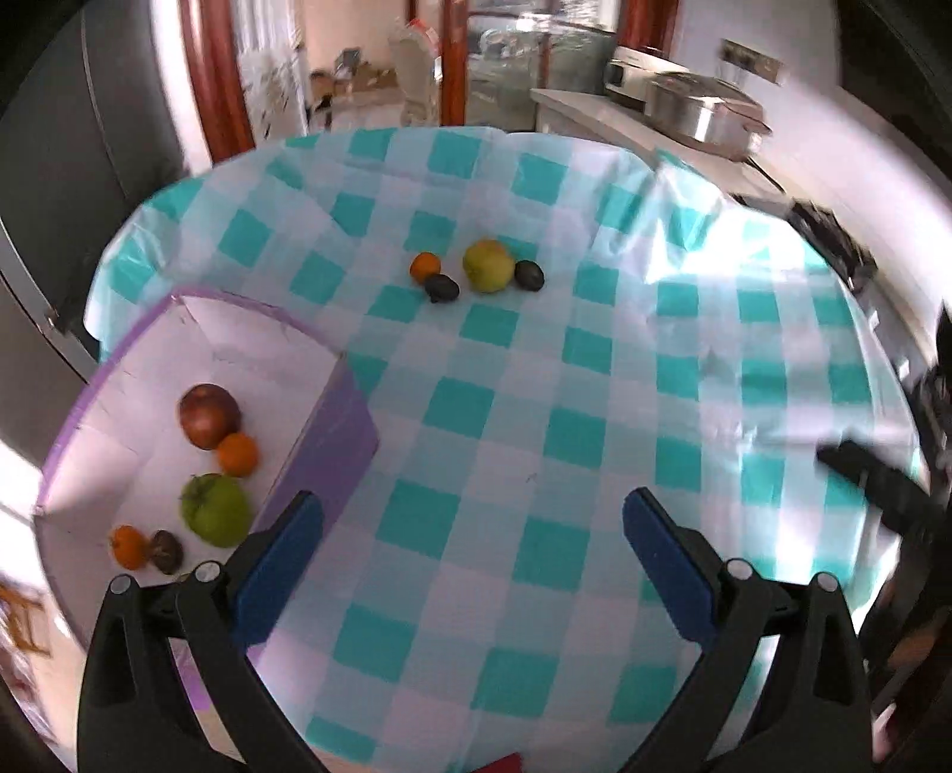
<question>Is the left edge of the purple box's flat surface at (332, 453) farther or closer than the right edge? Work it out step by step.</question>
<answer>Normal (right, down, forward): (0.94, 0.32, -0.14)
Result: Closer</answer>
